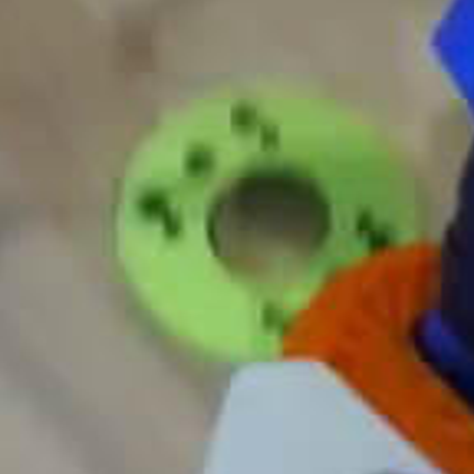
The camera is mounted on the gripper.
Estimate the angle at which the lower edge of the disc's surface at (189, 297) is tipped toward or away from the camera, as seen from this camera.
6° away
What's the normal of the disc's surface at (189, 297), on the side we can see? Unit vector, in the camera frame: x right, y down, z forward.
(0.01, 0.05, -1.00)
